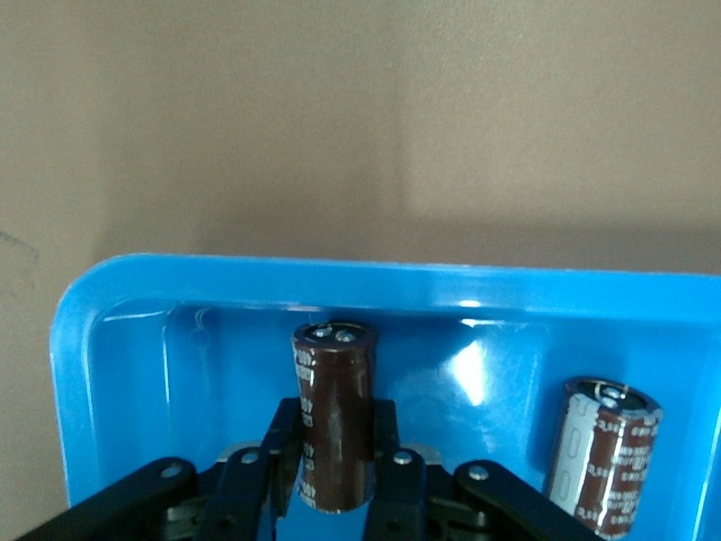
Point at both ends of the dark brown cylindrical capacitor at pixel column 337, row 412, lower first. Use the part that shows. column 342, row 512 and column 332, row 322
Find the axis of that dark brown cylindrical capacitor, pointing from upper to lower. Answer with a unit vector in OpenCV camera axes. [0.04, 0.98, 0.20]
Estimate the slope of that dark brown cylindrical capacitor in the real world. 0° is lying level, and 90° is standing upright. 2°
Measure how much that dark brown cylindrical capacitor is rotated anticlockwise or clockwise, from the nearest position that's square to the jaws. Anticlockwise by 1°
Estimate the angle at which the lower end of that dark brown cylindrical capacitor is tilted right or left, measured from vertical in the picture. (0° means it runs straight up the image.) Right by 3°
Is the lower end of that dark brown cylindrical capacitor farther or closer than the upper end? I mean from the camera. Farther
